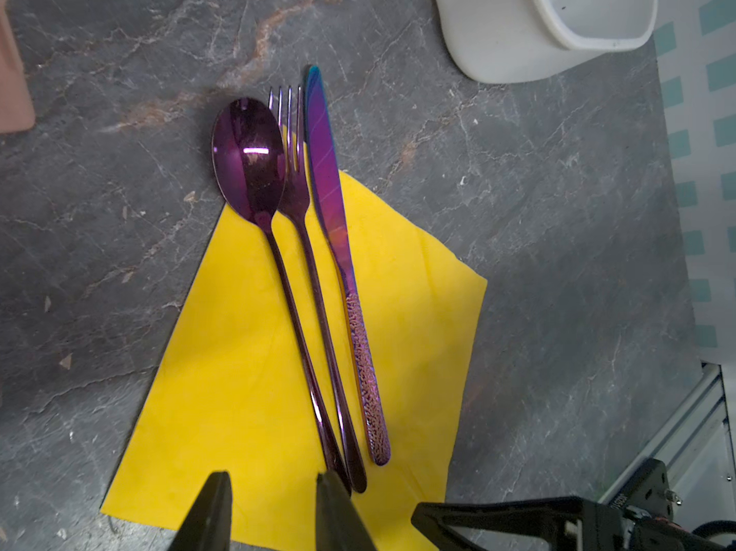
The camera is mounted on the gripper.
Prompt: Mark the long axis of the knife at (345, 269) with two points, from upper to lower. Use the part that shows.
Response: (304, 69) and (384, 464)

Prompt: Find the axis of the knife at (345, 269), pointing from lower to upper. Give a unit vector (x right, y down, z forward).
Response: (-0.21, -0.98, -0.08)

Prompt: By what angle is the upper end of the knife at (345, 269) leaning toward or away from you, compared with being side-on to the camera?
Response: toward by 4°

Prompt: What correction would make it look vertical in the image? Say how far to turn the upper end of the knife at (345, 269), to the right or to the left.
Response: turn it right by 11°

